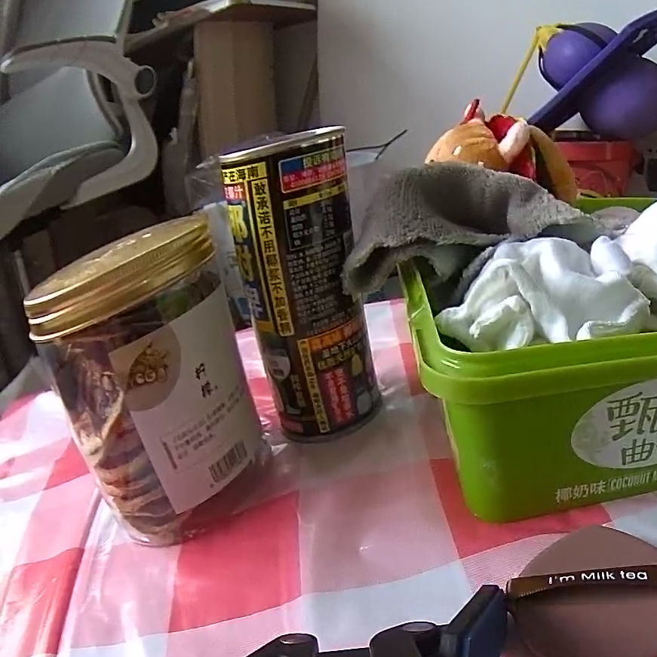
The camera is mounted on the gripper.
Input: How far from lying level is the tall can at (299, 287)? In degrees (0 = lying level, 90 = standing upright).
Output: 87 degrees
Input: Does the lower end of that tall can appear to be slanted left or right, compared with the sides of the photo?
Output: right
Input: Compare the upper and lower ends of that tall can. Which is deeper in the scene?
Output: the lower end
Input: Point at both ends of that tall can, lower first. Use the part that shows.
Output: (340, 434) and (271, 139)
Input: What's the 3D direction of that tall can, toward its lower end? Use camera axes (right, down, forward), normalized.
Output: x=0.25, y=0.90, z=0.37
